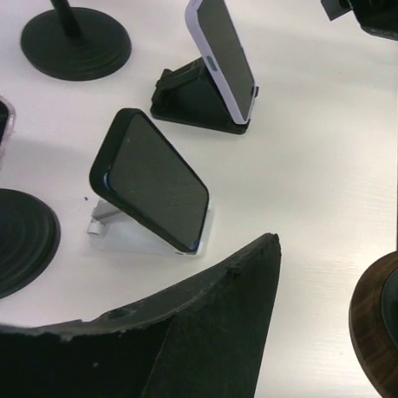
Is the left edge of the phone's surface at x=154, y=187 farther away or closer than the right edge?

closer

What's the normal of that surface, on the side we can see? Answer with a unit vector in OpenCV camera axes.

(0.90, 0.01, -0.44)

